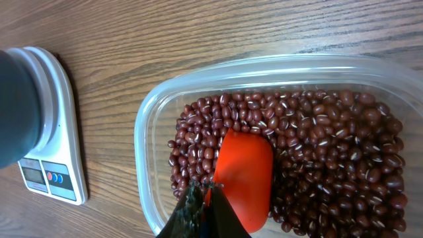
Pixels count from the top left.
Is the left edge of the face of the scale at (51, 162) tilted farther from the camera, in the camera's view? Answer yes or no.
Yes.
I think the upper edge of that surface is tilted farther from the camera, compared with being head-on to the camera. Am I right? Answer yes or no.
No.
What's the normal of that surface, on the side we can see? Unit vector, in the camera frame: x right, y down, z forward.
[-0.44, 0.21, -0.87]
